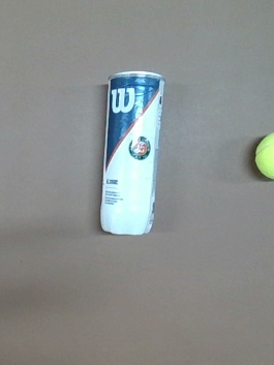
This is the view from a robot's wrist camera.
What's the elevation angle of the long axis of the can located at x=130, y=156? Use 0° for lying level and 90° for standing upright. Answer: 1 degree
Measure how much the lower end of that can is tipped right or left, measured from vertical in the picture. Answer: left by 5 degrees
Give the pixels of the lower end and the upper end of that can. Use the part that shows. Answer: x=124, y=234 and x=136, y=72
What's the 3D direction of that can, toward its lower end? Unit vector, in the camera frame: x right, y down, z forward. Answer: x=-0.07, y=1.00, z=0.03
